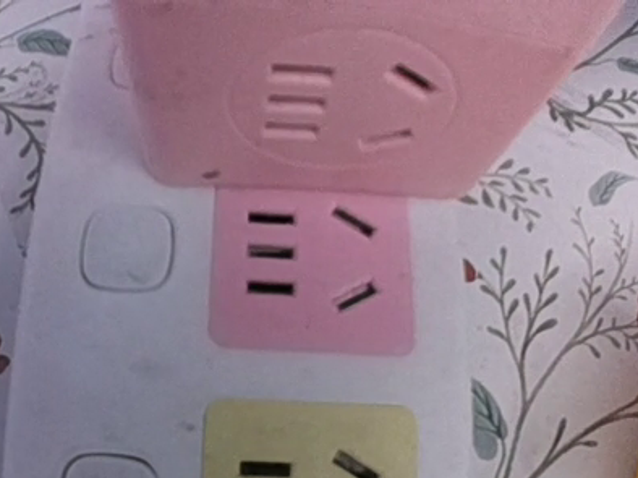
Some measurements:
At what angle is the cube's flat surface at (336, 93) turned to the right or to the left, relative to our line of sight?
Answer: Right by 5°.
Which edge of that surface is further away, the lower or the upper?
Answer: Lower.
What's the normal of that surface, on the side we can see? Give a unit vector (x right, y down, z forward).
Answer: (0.02, 0.91, -0.41)
